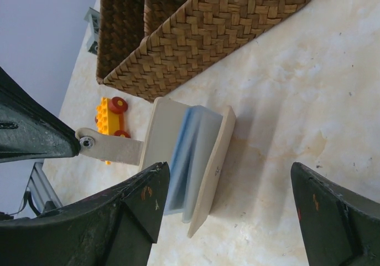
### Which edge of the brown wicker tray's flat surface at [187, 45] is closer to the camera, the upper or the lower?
upper

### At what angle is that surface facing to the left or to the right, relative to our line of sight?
right by 2 degrees

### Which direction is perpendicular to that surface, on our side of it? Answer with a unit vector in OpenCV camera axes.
x=0.06, y=0.92, z=-0.39

